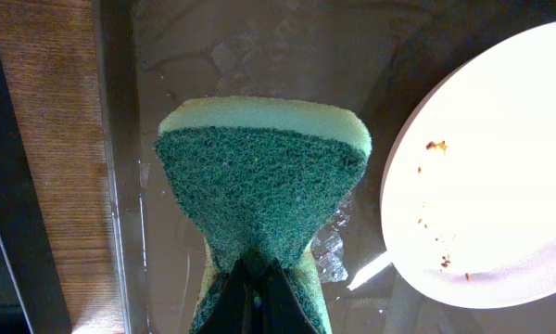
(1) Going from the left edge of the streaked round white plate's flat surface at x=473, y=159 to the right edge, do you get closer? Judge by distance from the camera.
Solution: no
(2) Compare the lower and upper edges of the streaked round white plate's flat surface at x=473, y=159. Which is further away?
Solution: lower
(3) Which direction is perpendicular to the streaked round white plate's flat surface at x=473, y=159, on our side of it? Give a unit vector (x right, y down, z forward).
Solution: [0.11, 0.37, -0.92]
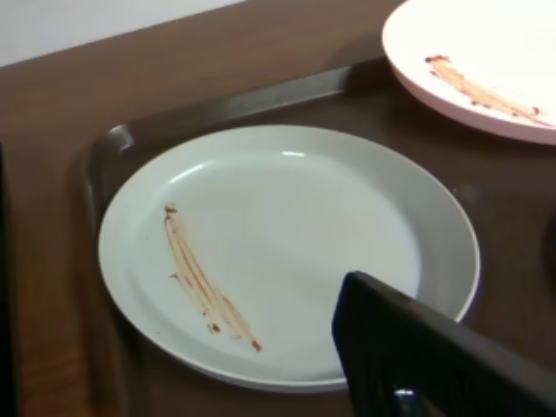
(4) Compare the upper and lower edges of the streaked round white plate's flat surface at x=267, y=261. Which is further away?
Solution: upper
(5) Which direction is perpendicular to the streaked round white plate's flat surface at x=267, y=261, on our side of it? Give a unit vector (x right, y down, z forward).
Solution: [-0.02, -0.73, -0.68]
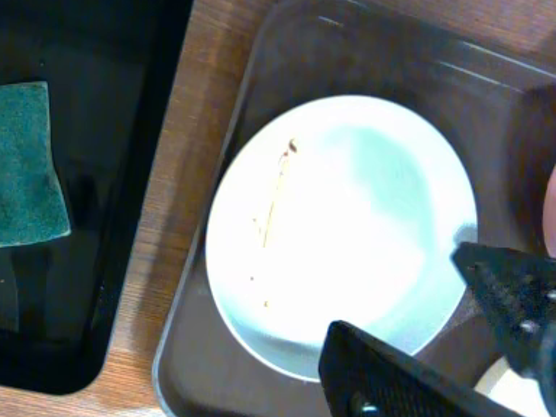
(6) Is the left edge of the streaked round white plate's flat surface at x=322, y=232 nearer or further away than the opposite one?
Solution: nearer
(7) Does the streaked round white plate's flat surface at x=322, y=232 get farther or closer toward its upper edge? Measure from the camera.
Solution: closer
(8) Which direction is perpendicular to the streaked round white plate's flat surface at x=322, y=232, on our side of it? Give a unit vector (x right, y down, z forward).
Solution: [0.46, 0.15, -0.88]
